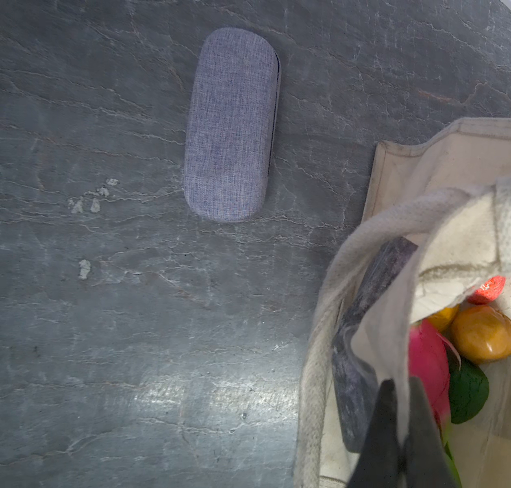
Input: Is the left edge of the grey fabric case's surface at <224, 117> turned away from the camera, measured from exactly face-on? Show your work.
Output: Normal (right, down, forward): [-0.27, -0.06, -0.96]
Result: Yes
